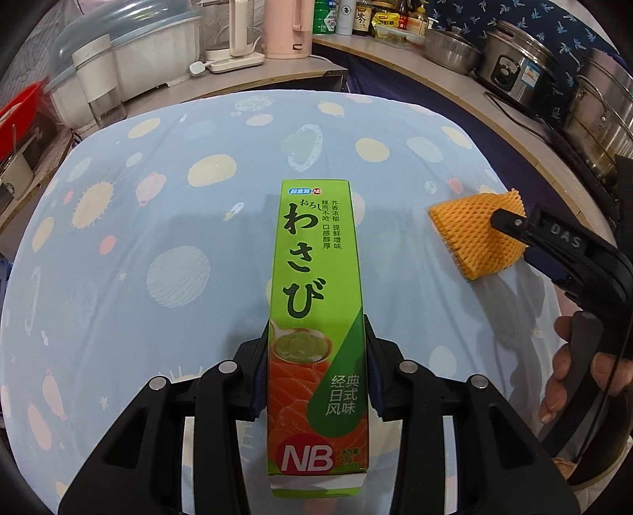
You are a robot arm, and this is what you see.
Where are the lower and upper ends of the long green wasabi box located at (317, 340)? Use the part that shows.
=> (321, 498) and (314, 178)
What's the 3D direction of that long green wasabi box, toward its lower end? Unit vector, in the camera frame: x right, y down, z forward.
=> [0.02, 0.87, -0.49]
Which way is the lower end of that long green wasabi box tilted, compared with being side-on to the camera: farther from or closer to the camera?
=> Closer to the camera.
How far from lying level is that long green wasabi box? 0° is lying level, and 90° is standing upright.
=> 1°.
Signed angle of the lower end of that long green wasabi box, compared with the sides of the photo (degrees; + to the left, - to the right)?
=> -1
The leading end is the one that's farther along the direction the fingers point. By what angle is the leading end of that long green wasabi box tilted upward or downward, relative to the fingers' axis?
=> 45° upward.
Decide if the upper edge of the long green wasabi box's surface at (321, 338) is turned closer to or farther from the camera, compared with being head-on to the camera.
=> Farther from the camera.
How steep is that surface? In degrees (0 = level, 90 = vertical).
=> 3°.
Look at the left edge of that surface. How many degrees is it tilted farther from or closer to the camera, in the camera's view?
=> 3° closer to the camera.
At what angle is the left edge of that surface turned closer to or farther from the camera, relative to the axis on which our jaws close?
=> 1° closer to the camera.
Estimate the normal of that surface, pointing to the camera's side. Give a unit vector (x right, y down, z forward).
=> [0.04, -0.49, -0.87]
